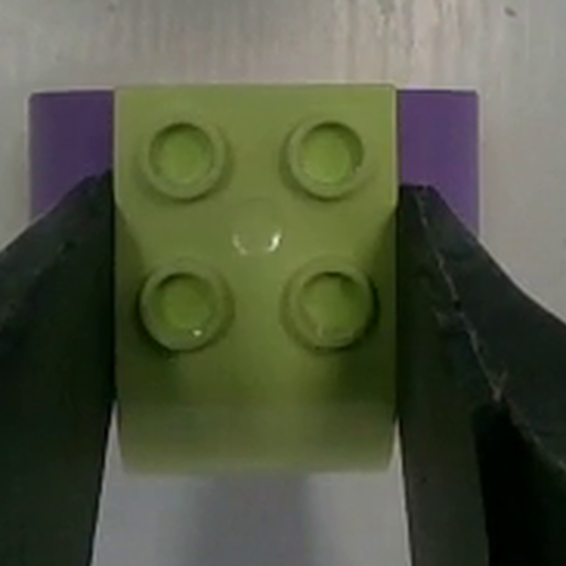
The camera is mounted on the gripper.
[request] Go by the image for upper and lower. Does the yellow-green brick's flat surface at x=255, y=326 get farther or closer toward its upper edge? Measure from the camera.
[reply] closer
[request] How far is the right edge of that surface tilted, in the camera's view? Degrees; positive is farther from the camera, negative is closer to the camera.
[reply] 0
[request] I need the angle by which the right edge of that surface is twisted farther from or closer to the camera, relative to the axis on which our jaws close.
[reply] 3° farther
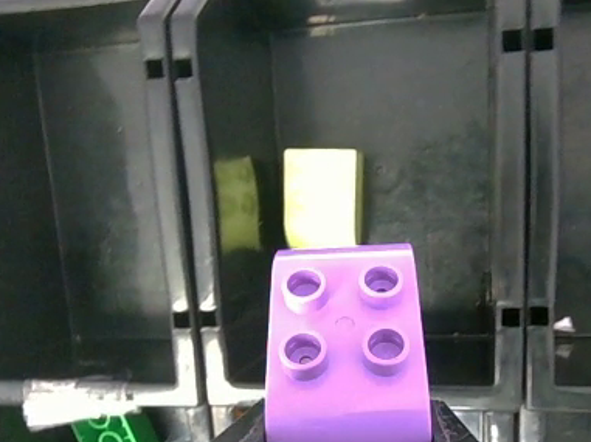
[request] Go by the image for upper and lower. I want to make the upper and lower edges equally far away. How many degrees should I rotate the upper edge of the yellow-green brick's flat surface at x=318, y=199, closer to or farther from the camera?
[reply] turn it 3° farther from the camera
